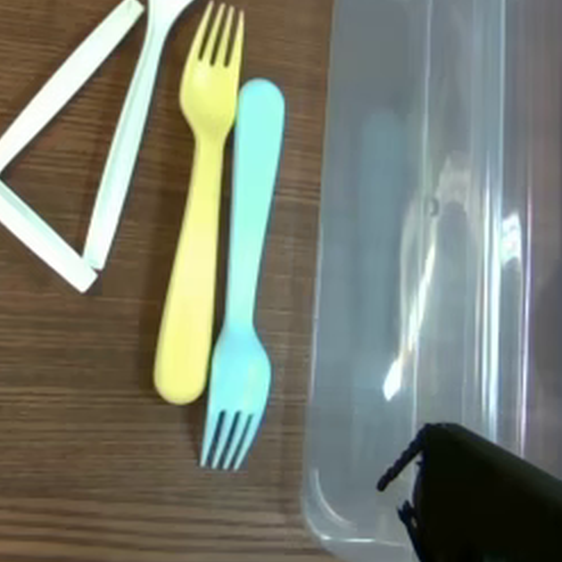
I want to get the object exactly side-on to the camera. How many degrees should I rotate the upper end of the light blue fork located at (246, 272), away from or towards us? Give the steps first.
Ends: upper (262, 80); lower (229, 470)
Axis, lower to upper (right, down, forward): (0.08, -0.98, 0.16)
Result: Turn it 10 deg towards us.

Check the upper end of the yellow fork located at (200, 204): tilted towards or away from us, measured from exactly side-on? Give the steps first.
Ends: upper (220, 4); lower (180, 404)
Axis, lower to upper (right, down, forward): (0.09, -0.99, 0.13)
Result: Away.

